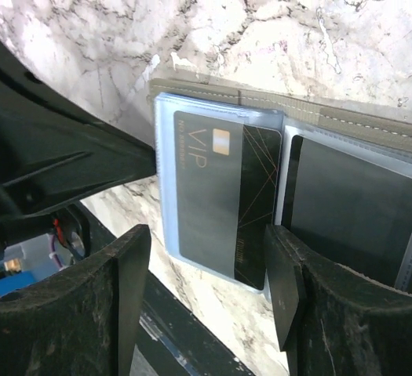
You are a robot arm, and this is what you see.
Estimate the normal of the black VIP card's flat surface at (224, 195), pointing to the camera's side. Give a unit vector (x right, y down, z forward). [-0.60, 0.35, -0.72]
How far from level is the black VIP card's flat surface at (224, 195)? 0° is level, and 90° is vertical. 11°
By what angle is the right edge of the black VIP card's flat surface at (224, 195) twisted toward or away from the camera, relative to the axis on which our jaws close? toward by 35°
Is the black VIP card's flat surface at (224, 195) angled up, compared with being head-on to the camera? no
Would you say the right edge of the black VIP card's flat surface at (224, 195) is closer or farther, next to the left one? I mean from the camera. closer
